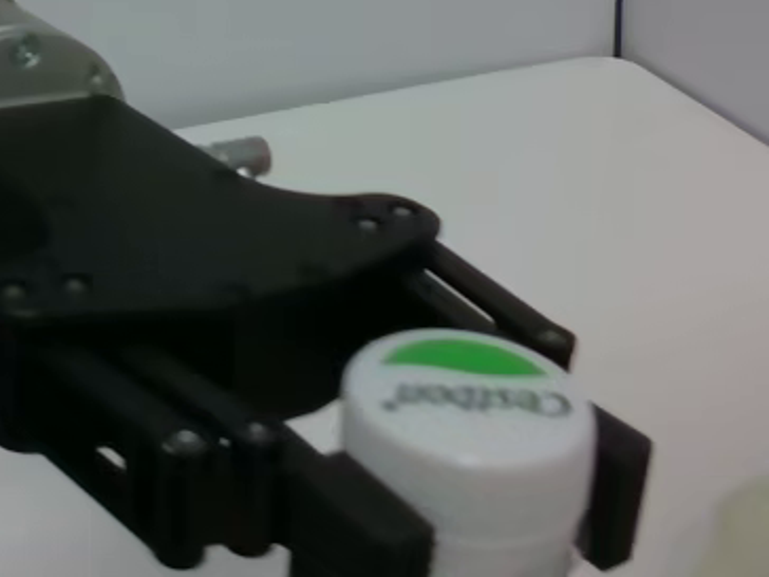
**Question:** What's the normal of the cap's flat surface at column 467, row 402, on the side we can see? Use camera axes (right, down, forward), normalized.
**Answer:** x=0.06, y=-0.87, z=-0.48

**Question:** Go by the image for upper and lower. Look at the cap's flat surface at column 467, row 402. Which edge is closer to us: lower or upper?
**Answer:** The lower edge

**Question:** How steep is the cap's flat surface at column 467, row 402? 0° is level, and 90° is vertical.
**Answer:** 6 degrees

